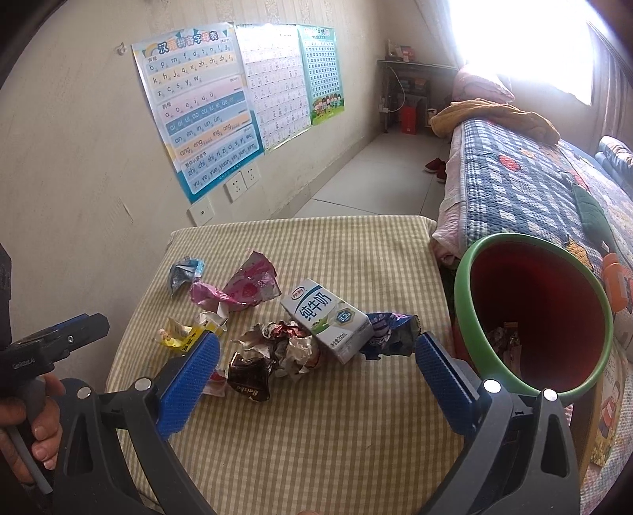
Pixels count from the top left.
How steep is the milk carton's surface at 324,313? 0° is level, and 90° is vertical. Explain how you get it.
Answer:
Normal (right, down, forward): x=-0.36, y=-0.72, z=-0.59
Up: x=-0.13, y=-0.68, z=-0.72
Result: 15 degrees
